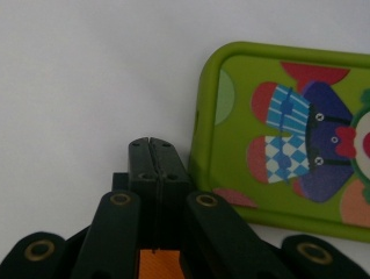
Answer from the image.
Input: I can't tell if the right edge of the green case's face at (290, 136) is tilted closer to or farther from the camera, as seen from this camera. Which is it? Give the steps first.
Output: Normal (right, down, forward): (0.16, -0.20, -0.97)
Result: Farther from the camera
